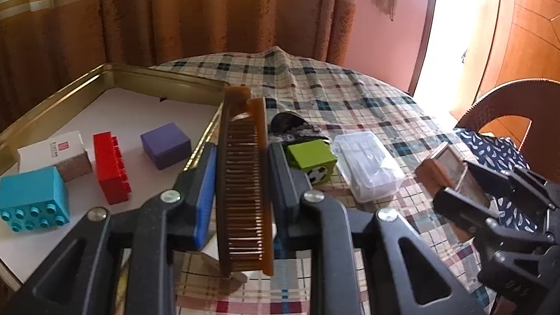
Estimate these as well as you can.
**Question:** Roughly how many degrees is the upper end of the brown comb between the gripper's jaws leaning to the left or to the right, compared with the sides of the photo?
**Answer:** 0°

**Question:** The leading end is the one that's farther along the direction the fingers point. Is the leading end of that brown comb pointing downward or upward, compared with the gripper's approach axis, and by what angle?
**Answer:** 36° upward

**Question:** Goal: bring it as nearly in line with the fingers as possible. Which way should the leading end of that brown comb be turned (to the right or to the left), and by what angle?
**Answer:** 0°

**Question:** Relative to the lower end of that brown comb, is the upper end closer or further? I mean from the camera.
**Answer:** Further

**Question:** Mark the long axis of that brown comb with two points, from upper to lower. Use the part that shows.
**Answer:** <242, 86> and <243, 276>

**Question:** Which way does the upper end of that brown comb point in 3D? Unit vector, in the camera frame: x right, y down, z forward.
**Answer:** [-0.08, -0.92, 0.38]

